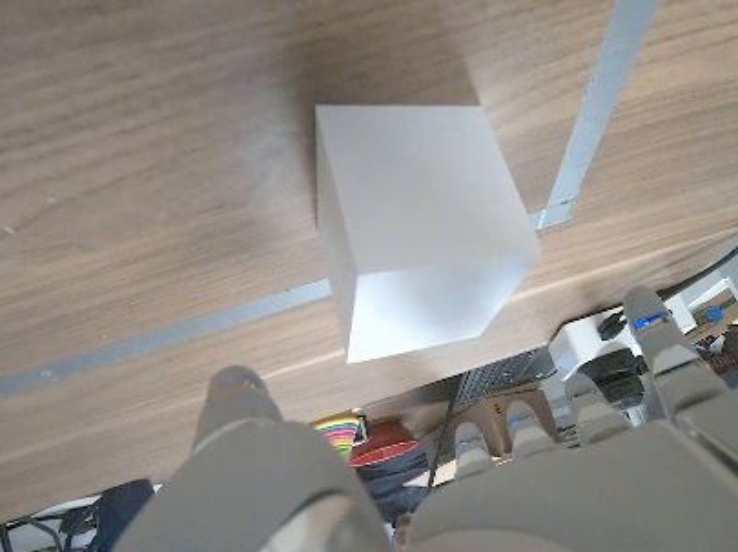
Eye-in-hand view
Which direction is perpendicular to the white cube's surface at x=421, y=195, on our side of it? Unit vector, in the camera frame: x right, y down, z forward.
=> [0.09, -0.56, -0.83]
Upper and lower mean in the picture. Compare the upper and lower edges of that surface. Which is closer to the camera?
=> the lower edge
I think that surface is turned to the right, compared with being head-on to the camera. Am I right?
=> yep
